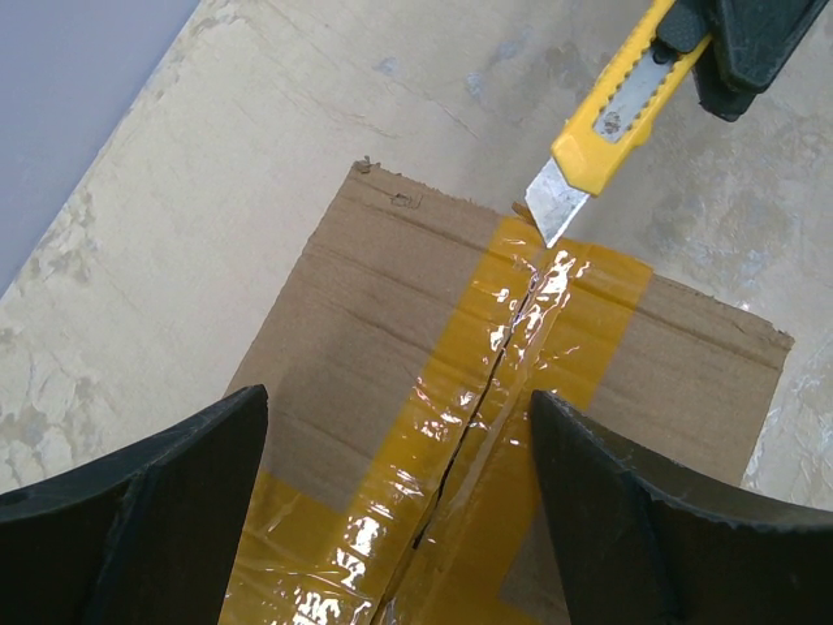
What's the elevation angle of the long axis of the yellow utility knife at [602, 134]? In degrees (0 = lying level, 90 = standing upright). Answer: 6 deg.
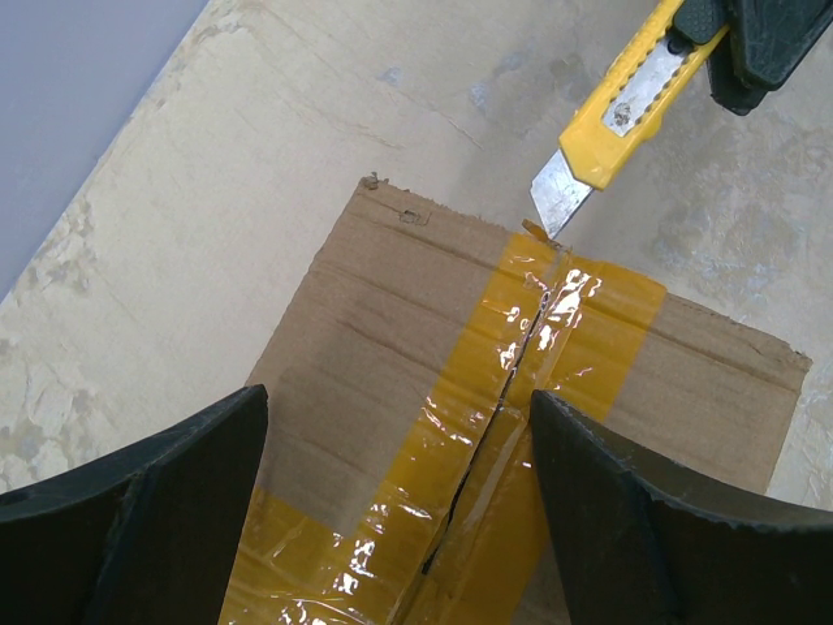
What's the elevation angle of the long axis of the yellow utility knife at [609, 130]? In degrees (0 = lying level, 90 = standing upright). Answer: 13 deg.
